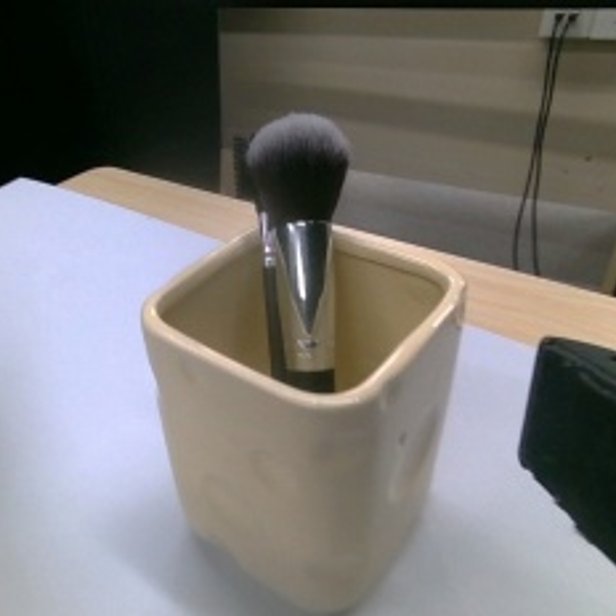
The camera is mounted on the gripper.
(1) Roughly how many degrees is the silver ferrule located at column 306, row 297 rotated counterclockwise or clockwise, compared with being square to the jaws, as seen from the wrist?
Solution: 5 deg counterclockwise
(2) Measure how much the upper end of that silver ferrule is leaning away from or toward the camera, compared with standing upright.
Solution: 35 deg away from the camera
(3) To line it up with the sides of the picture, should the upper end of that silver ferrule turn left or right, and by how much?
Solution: Turn it 5 deg right
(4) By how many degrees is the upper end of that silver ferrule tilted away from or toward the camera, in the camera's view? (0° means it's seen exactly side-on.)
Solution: 0 deg
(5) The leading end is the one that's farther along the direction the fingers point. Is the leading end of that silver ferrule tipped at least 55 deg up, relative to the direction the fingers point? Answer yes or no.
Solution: Yes
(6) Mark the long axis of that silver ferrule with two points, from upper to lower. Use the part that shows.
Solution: column 299, row 222 and column 312, row 371
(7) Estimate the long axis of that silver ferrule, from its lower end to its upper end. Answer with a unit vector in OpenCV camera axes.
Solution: [-0.08, -1.00, -0.01]
